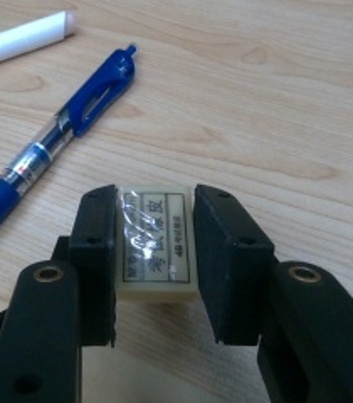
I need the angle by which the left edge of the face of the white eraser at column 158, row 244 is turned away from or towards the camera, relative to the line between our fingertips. 0 degrees
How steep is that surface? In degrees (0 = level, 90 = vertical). 3 degrees
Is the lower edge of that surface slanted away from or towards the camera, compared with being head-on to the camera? Towards the camera
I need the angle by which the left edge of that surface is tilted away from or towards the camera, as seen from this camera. 6 degrees towards the camera
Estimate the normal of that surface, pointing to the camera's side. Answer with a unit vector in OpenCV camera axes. x=0.14, y=-0.53, z=-0.84
